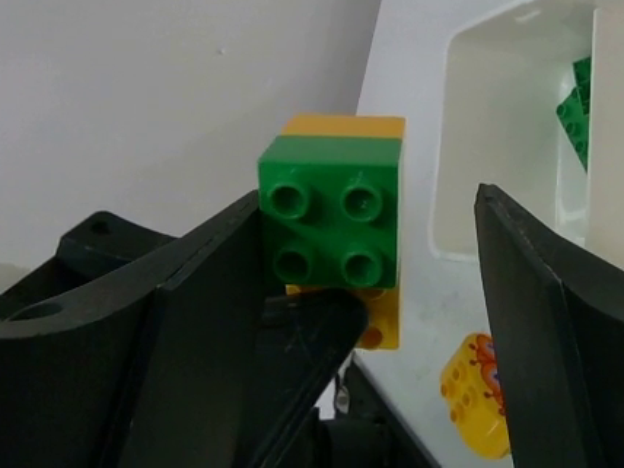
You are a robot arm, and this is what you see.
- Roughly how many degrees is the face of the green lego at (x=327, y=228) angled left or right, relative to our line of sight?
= 10 deg left.
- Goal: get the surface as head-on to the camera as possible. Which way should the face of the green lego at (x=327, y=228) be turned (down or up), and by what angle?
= Turn it 26 deg up.
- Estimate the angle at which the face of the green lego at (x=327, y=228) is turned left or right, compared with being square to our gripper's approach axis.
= 4 deg left.
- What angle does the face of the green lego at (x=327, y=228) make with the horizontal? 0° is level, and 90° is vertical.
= 65 deg.
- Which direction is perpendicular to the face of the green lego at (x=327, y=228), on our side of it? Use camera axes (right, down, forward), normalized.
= x=-0.19, y=0.44, z=-0.88
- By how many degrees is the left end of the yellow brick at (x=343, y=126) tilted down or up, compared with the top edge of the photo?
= 2 deg up.
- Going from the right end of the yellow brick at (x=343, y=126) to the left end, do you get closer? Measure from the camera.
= No.
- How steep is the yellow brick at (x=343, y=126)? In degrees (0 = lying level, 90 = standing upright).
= 58 deg.
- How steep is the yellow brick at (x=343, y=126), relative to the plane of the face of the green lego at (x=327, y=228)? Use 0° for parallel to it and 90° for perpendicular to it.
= 1 deg.
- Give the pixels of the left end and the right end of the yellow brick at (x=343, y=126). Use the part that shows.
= (x=282, y=124) and (x=404, y=128)
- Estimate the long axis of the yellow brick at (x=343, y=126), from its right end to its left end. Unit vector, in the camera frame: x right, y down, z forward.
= x=-0.98, y=-0.06, z=0.21
